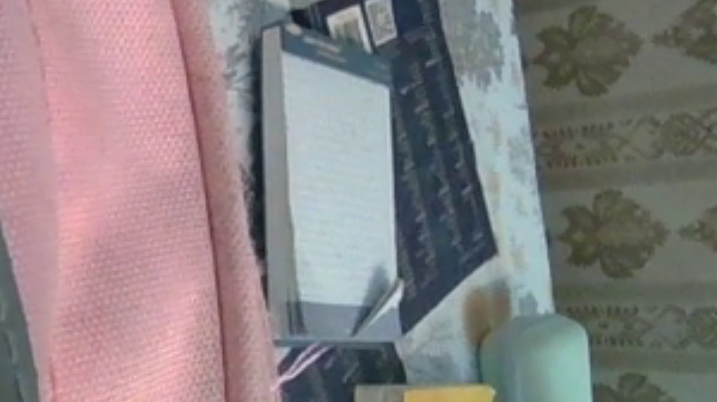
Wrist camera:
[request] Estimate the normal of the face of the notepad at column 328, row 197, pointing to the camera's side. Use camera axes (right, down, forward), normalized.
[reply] [0.85, -0.11, -0.52]
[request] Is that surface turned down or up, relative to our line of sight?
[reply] Up
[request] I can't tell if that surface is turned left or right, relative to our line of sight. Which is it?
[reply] Right
